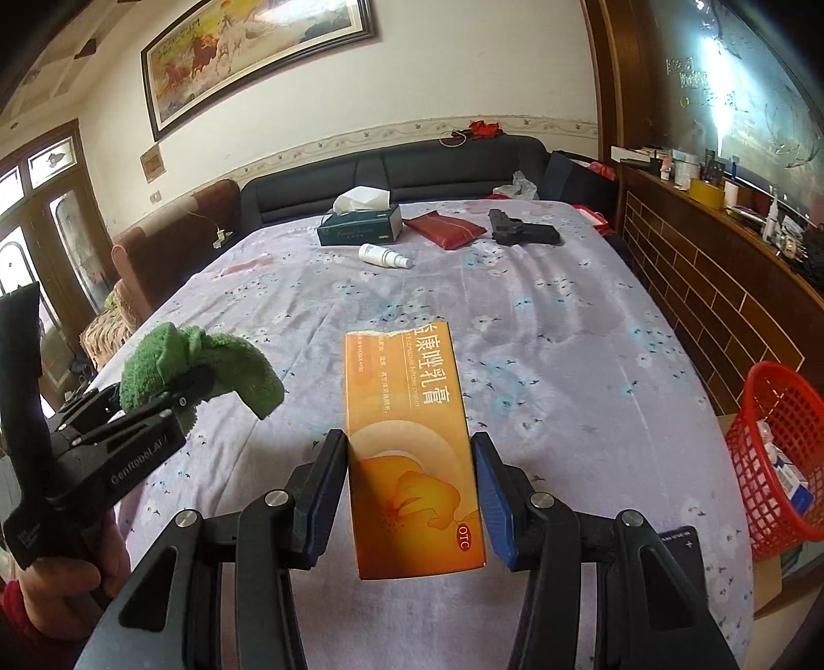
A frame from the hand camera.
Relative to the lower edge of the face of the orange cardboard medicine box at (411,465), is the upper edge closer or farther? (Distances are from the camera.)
Farther

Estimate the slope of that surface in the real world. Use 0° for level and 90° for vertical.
20°

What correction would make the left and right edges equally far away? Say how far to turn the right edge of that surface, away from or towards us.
Turn it 4° away from us

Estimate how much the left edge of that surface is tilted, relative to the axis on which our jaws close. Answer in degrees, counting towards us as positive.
-5

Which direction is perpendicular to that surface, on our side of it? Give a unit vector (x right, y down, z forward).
x=-0.07, y=-0.53, z=-0.84

